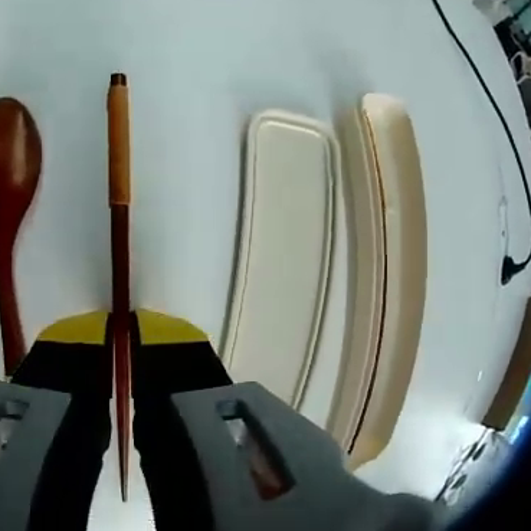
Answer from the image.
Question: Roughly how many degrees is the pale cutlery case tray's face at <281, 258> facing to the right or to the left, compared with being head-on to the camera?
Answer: To the right by 31 deg

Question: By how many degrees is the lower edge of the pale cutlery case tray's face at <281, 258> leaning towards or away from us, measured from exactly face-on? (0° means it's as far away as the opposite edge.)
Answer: Away from us by 3 deg

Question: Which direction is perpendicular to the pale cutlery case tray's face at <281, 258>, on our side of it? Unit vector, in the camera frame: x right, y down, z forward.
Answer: [0.47, 0.07, -0.88]

